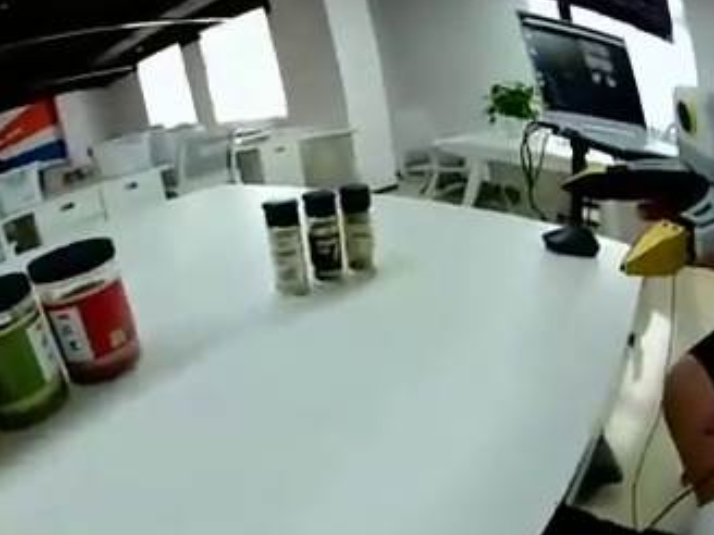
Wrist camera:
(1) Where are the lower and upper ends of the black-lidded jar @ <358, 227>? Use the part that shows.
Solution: <361, 271> and <353, 183>
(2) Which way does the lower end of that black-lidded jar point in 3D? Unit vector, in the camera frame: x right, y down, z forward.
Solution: (0.05, 0.95, 0.32)
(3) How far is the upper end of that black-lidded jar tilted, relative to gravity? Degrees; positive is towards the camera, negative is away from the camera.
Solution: -1
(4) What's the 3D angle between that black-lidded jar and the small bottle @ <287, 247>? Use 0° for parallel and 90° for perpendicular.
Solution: 1 degree.
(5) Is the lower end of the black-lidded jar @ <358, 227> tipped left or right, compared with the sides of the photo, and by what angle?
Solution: Right by 5 degrees.
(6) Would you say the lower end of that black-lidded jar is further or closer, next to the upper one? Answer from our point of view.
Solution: Further.
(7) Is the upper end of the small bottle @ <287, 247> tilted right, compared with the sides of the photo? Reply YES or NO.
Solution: NO
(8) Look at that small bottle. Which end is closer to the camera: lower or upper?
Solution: Upper.
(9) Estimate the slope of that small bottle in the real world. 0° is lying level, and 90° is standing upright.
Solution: 88 degrees.
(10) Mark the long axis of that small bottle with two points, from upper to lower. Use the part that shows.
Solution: <279, 199> and <294, 296>
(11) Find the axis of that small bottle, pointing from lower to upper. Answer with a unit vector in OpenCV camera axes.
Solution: (-0.07, -0.95, -0.31)
